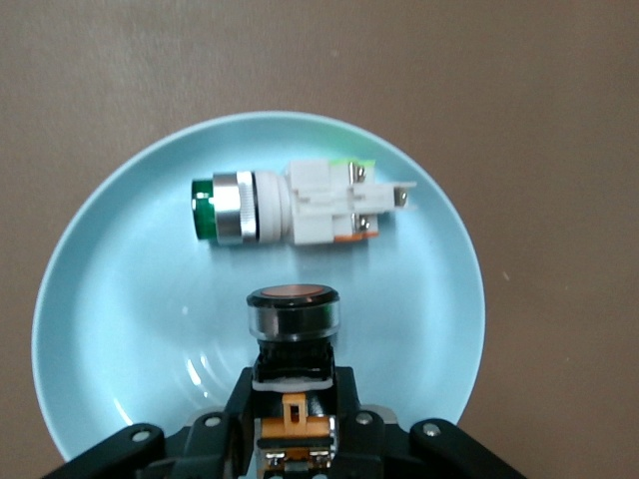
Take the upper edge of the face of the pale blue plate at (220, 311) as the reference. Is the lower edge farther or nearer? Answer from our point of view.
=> farther
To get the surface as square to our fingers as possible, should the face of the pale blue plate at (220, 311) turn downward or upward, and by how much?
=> turn it upward by 1 deg
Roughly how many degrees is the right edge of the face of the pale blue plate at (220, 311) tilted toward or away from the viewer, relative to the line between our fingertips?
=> away from the viewer by 12 deg
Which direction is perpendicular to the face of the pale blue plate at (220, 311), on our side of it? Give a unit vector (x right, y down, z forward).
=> (0.21, 0.09, -0.97)
